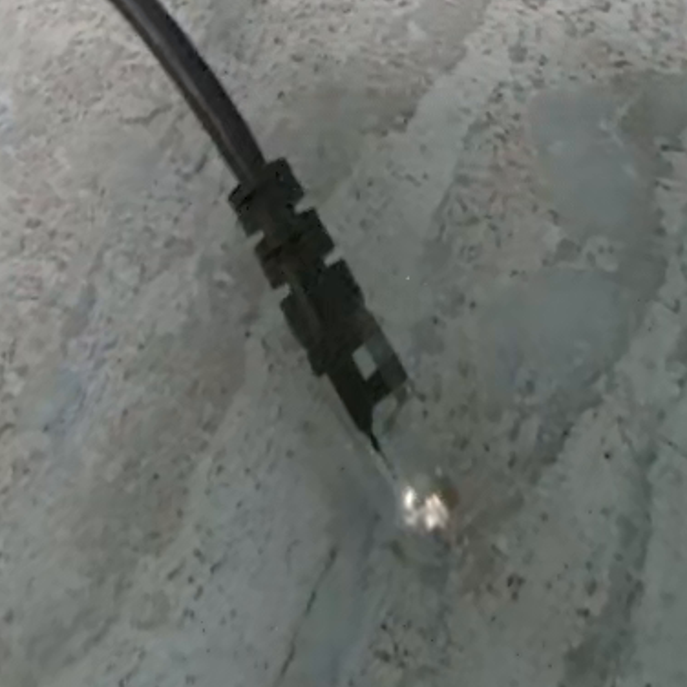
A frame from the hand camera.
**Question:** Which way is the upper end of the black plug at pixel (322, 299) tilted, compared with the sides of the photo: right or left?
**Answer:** Left.

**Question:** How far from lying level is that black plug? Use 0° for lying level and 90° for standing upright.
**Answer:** 6 degrees.

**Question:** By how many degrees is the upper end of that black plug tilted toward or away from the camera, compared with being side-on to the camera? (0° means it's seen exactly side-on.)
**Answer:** 6 degrees away.

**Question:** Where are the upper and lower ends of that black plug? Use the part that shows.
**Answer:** (253, 176) and (397, 432)

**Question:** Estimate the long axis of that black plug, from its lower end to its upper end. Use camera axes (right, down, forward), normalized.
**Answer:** (-0.55, -0.83, 0.08)

